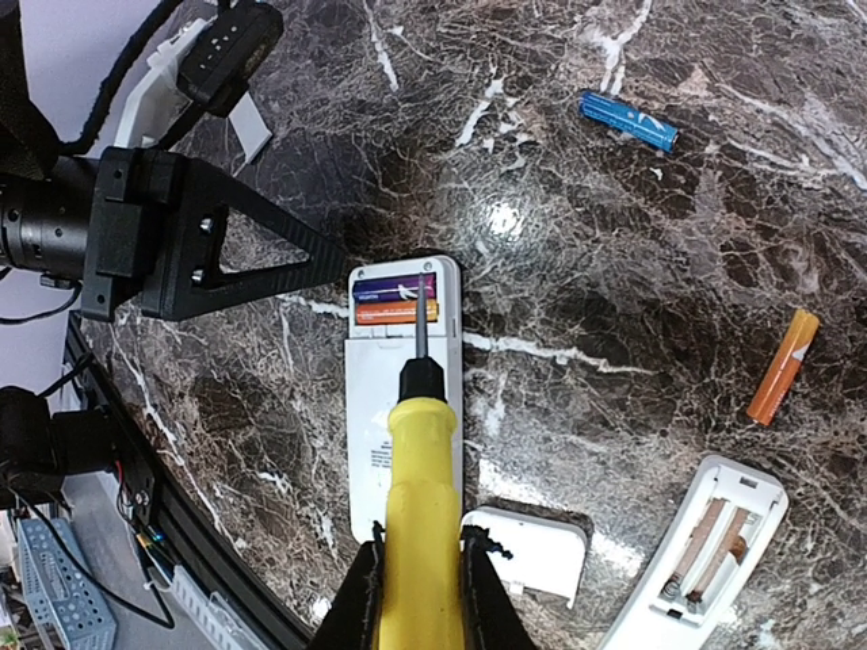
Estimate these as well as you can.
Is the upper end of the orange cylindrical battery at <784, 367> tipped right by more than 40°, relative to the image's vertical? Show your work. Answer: Ends: upper <810, 313>; lower <755, 420>
Result: no
